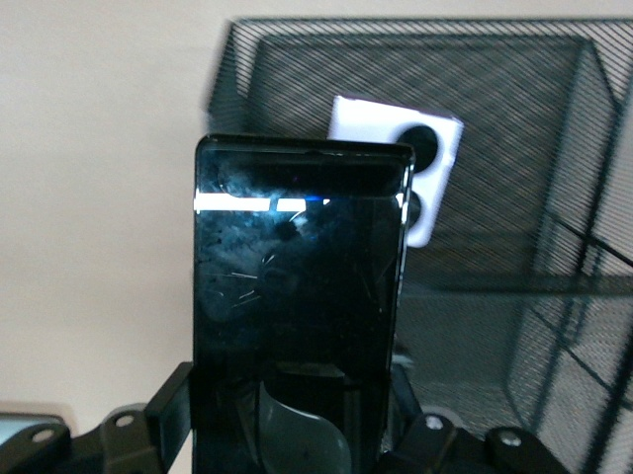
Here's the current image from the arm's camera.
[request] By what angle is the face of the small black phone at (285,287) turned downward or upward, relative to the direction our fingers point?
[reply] downward by 3 degrees
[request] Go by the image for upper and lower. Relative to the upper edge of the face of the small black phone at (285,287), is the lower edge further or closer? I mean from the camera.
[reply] further
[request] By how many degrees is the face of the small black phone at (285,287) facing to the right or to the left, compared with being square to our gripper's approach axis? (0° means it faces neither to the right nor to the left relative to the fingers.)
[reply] to the left by 2 degrees
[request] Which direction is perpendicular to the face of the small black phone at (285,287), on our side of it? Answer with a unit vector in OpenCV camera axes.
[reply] x=-0.04, y=0.16, z=-0.99
